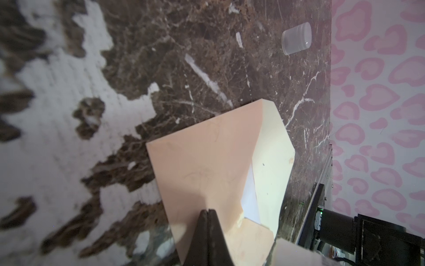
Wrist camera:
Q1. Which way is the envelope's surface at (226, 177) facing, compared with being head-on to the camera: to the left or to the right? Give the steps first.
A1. Normal (right, down, forward): (0.72, 0.05, -0.69)
Result: Right.

